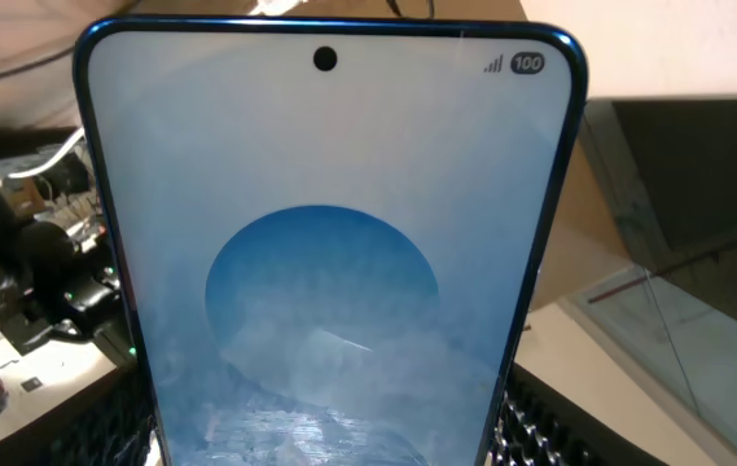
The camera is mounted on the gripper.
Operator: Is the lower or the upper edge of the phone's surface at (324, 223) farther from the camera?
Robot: The lower edge.
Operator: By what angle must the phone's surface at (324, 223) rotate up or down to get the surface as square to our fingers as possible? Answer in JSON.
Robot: {"turn": "down", "degrees": 2}
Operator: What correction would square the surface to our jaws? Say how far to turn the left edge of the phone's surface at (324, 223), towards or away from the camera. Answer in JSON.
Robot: {"turn": "towards", "degrees": 2}
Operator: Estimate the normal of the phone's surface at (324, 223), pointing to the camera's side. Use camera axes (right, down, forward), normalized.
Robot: (0.06, 0.40, -0.91)
